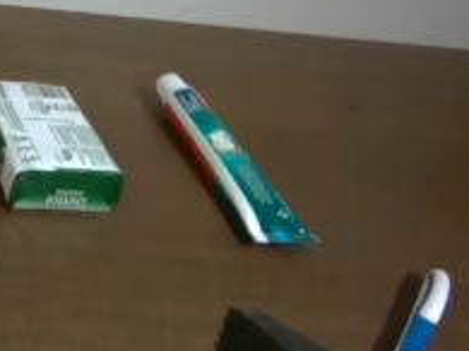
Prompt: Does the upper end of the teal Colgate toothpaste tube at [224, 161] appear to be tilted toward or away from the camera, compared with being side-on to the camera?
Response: away from the camera

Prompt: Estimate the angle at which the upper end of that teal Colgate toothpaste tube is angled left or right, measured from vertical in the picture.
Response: 35° left

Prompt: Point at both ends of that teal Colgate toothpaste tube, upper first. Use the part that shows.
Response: [163, 76] and [290, 254]

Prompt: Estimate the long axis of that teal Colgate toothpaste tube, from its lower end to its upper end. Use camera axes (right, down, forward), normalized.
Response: x=-0.40, y=-0.65, z=0.64

